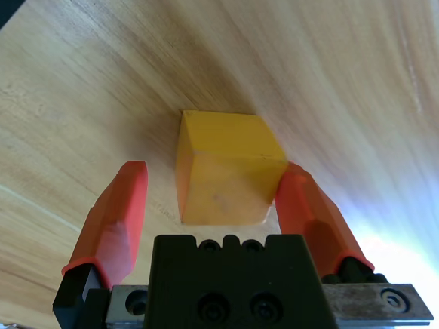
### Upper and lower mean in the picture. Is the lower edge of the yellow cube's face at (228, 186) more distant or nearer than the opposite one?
more distant

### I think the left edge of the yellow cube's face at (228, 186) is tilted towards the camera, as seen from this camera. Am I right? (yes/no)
yes

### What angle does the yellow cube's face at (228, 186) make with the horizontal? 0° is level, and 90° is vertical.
2 deg

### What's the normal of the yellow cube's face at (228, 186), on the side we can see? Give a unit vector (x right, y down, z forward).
x=0.18, y=0.61, z=-0.77

